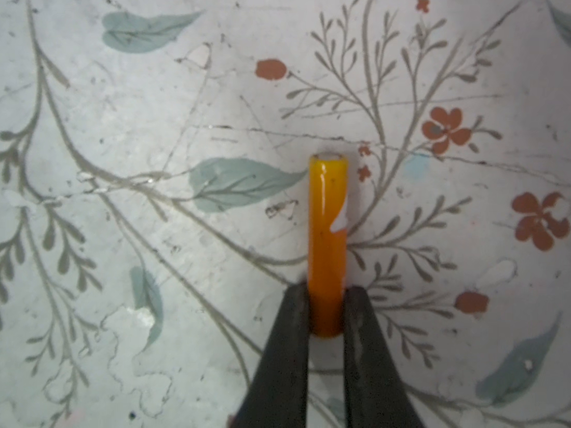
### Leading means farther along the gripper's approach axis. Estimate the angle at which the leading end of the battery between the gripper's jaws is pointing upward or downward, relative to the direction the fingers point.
68° upward

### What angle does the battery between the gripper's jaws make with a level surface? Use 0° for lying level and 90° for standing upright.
1°

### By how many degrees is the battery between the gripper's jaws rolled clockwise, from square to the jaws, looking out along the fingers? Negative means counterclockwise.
0

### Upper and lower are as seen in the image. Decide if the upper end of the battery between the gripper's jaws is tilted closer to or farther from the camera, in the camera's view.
closer to the camera

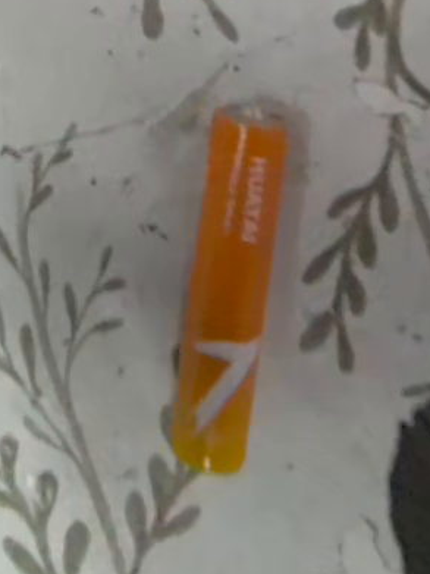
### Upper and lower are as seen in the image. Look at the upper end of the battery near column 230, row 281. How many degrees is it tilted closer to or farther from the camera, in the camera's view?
18° closer to the camera

